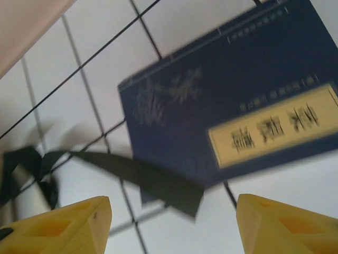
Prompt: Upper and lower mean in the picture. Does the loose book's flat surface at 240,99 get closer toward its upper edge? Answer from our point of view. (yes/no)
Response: No.

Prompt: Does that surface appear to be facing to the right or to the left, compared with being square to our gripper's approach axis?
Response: To the left.

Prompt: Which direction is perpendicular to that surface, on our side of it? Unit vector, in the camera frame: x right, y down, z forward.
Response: x=-0.43, y=-0.15, z=-0.89

